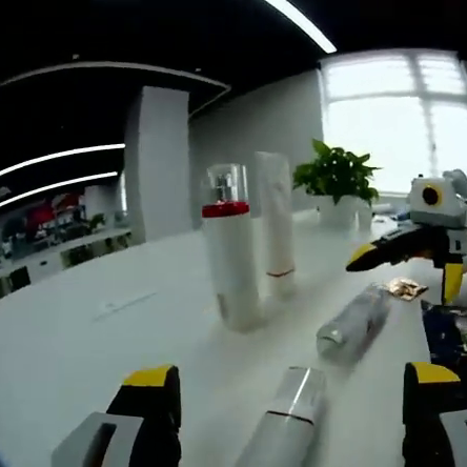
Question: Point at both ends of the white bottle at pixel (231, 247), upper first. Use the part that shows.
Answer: (222, 164) and (245, 330)

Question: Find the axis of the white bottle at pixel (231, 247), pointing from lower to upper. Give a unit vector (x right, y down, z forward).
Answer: (-0.13, -0.99, -0.08)

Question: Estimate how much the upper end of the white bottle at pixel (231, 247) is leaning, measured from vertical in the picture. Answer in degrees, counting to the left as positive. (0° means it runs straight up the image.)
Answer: 8

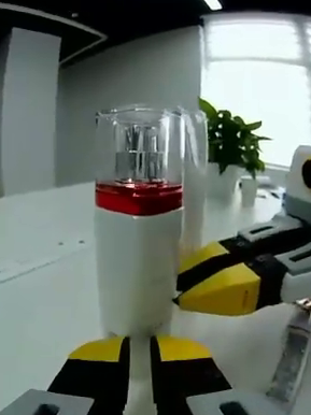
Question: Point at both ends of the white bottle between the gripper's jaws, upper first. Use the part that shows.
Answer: (140, 106) and (136, 335)

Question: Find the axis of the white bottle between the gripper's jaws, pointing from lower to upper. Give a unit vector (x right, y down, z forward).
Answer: (0.03, -0.99, -0.13)

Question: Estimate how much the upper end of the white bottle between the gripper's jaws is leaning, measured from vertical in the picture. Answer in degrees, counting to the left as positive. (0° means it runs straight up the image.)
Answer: -1

